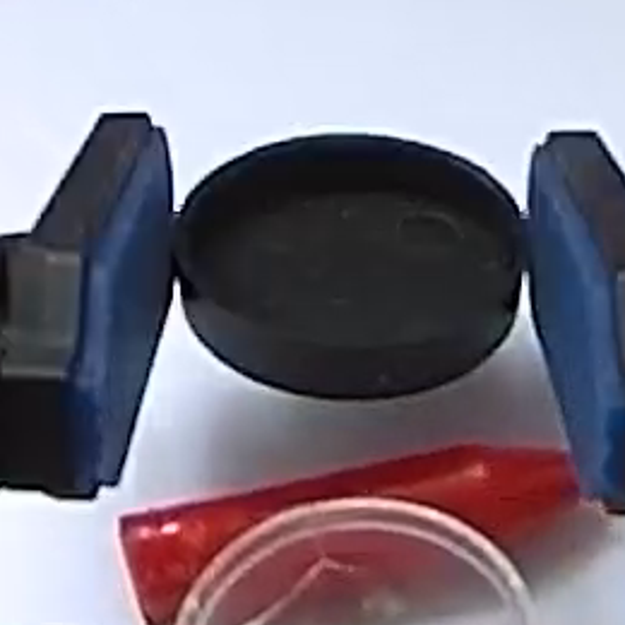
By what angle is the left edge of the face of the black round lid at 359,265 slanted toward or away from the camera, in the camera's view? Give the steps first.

Normal (right, down, forward): x=-0.05, y=-0.10, z=-0.99
Result: 1° away

